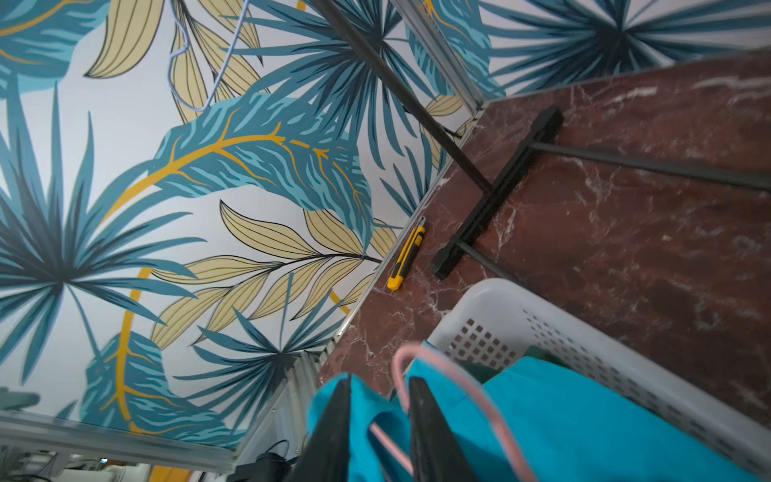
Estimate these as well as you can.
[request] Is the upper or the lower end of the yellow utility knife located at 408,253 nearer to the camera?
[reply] Lower.
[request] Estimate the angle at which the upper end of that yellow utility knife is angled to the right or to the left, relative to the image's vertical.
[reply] Right by 25°.
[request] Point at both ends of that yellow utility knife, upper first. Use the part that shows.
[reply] 425,217 and 391,289
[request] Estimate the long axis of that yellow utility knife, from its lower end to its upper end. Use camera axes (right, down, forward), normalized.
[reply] [0.46, -0.86, 0.24]
